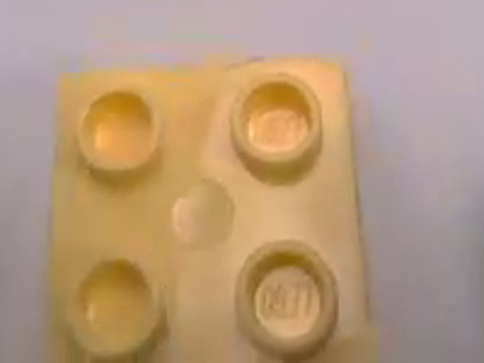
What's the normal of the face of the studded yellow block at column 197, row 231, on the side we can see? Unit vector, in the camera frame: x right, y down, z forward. [-0.02, -0.15, -0.99]
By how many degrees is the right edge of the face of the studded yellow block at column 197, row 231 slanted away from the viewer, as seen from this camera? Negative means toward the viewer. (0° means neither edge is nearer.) -3
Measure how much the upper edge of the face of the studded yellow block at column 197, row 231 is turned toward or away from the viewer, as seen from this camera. 6 degrees away from the viewer
